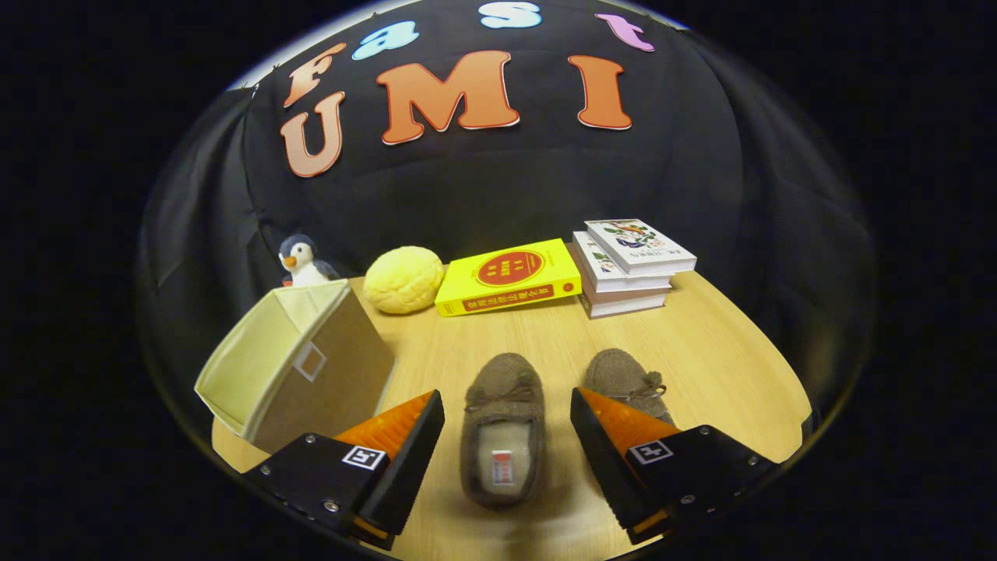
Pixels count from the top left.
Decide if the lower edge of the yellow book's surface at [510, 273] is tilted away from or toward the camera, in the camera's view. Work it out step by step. Normal (right, down, forward): [-0.23, -0.80, -0.56]
Result: Toward the camera
